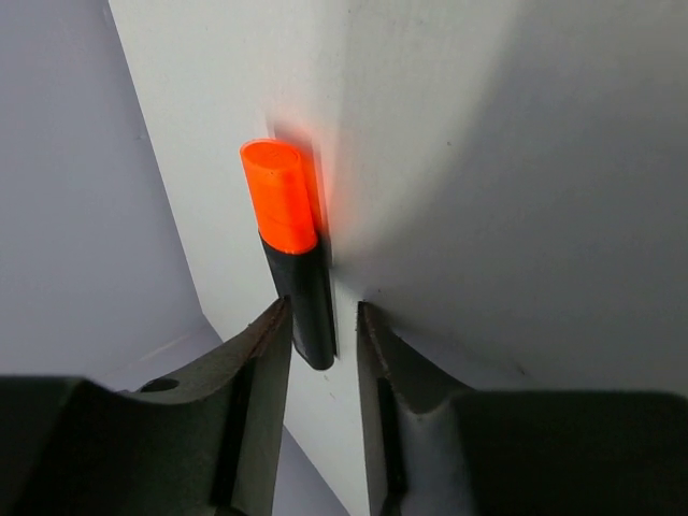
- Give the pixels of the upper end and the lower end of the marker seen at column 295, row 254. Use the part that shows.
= column 265, row 137 and column 324, row 369
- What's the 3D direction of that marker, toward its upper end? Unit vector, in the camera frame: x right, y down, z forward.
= x=-0.12, y=-0.76, z=-0.64
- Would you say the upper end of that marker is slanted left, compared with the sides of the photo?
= yes
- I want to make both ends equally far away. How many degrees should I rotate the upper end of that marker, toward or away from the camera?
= turn it 41° away from the camera
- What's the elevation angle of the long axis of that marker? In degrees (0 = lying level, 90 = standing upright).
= 3°
